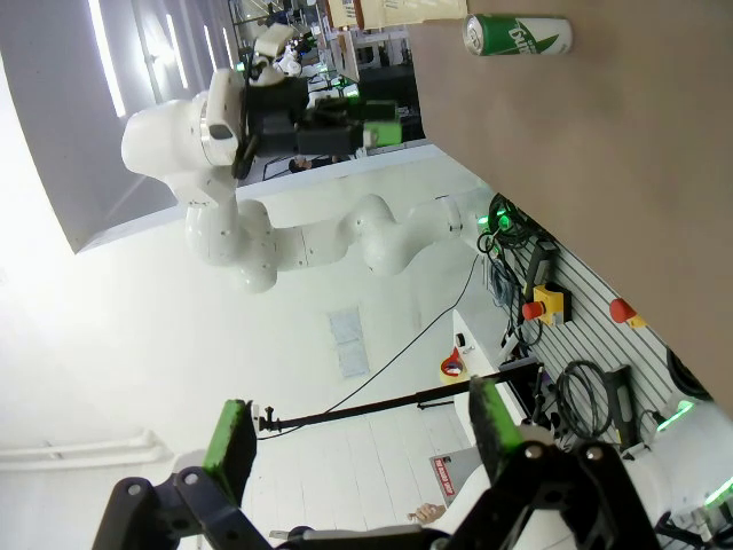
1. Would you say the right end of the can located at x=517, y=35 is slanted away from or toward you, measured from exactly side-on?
Away.
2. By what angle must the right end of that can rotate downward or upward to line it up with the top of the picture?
Turn it up by 2°.
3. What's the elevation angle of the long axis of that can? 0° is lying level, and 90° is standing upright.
86°.
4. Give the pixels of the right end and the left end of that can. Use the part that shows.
x=571, y=38 and x=463, y=35
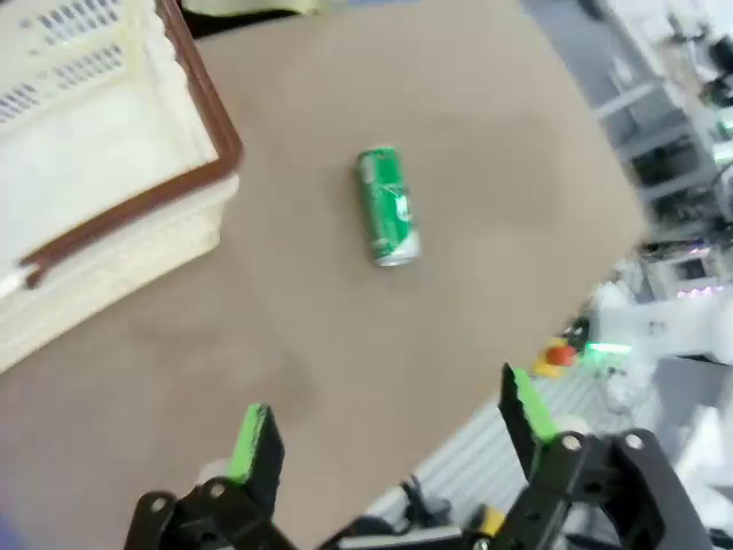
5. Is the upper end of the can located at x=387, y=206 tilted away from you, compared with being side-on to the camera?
Yes.
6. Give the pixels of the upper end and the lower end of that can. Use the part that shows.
x=376, y=147 and x=398, y=264
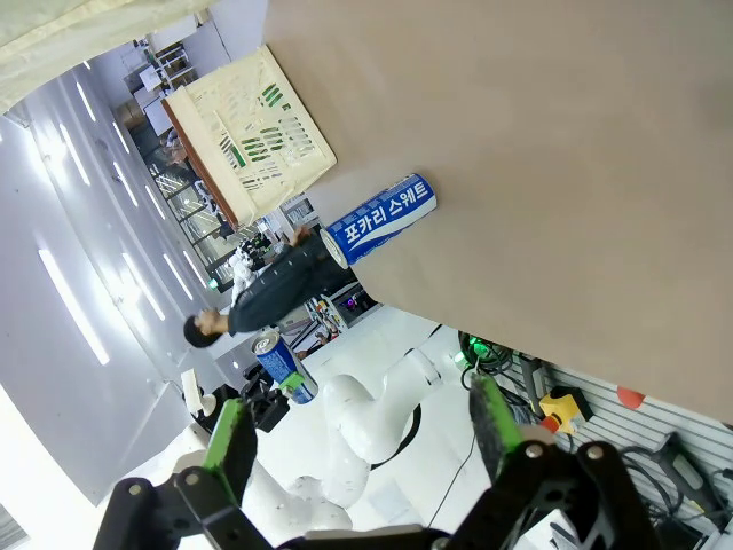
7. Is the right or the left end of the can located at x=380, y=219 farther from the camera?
Right.
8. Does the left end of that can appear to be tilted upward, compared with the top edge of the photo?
No.
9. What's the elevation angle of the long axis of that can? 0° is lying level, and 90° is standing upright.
88°.
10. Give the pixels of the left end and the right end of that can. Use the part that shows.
x=330, y=252 and x=430, y=186
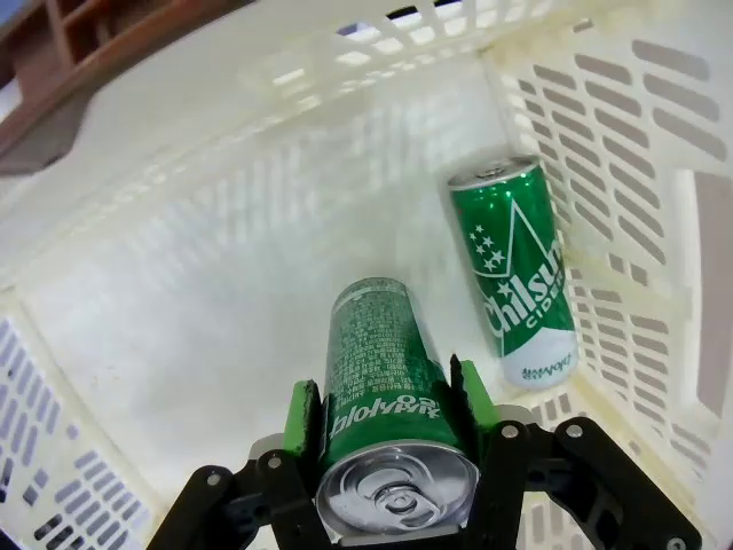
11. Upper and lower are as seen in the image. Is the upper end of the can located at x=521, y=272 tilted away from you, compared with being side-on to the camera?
No.
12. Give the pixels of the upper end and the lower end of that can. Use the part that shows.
x=491, y=159 and x=543, y=388
